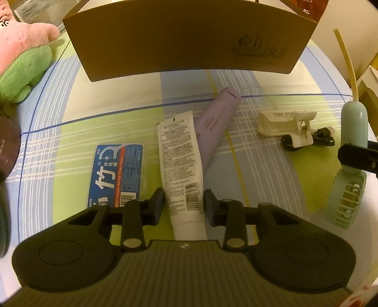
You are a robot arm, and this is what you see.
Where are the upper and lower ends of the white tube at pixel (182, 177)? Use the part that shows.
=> (174, 113) and (191, 242)
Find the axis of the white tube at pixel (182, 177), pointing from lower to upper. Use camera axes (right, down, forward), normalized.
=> [-0.14, -0.92, 0.37]
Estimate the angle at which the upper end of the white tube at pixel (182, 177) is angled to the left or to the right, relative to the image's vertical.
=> left by 8 deg
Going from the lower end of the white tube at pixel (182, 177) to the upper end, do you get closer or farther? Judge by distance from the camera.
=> farther
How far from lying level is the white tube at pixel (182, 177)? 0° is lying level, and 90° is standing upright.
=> 0 deg
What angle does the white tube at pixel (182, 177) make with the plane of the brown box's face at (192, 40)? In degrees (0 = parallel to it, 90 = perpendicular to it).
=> 88 deg
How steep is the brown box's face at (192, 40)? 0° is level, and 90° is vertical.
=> 88 deg
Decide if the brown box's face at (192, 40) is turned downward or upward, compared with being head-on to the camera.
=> down
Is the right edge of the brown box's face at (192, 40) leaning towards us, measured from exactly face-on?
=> no
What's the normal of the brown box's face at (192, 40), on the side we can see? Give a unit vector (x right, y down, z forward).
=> [0.12, 0.93, -0.34]
